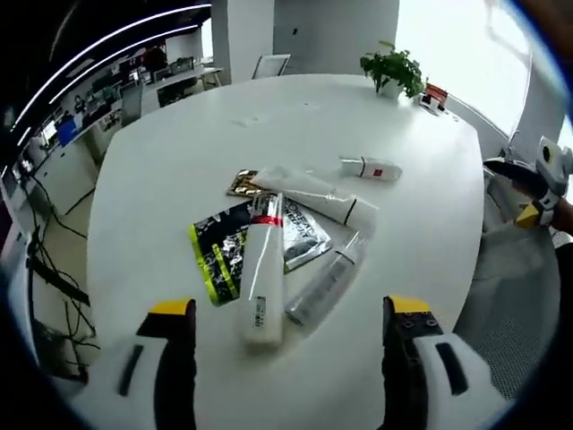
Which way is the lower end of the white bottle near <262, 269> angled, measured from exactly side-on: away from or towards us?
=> towards
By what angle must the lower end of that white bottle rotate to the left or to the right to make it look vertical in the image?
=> turn it right by 4 deg
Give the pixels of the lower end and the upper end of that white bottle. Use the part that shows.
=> <259, 345> and <269, 192>
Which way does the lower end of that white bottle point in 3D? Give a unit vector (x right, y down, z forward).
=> x=-0.01, y=0.79, z=-0.61
